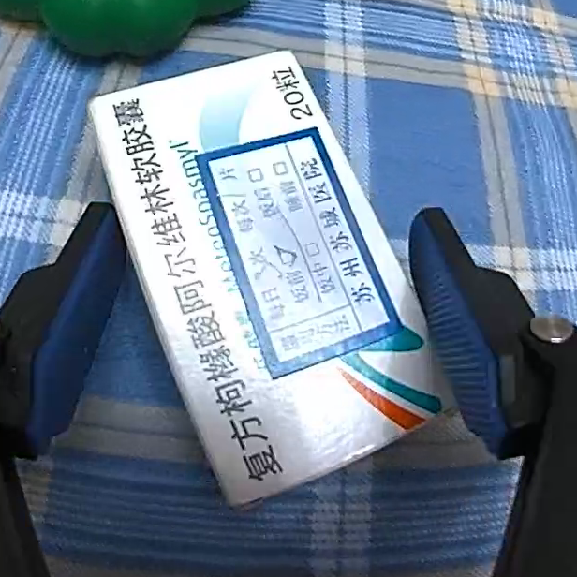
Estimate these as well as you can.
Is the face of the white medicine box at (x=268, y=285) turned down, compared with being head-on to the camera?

No

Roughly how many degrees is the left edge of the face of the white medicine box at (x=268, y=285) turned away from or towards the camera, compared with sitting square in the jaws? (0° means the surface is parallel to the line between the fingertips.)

7 degrees towards

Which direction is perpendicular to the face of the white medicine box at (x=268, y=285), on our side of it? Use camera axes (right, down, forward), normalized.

[0.17, -0.22, -0.96]

